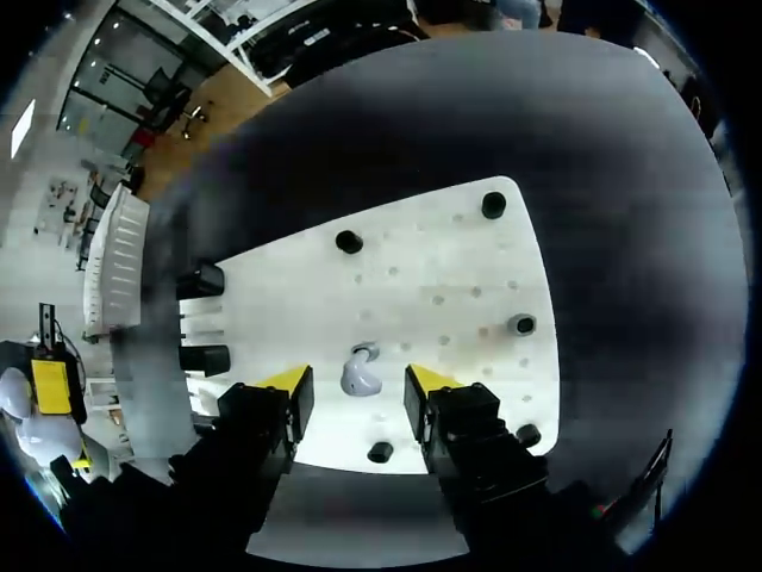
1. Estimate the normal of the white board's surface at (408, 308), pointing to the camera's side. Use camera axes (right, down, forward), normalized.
(-0.29, -0.11, -0.95)
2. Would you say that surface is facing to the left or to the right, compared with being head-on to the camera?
To the left.
